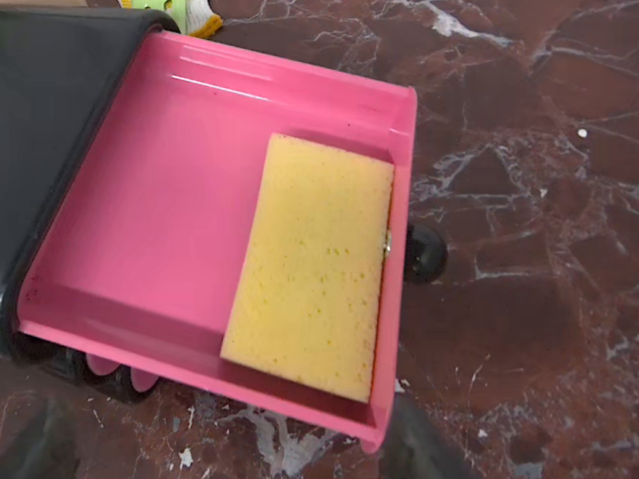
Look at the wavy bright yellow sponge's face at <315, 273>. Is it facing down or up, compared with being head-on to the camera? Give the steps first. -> Normal (right, down, forward): (0.19, -0.29, -0.94)
Result: Up.
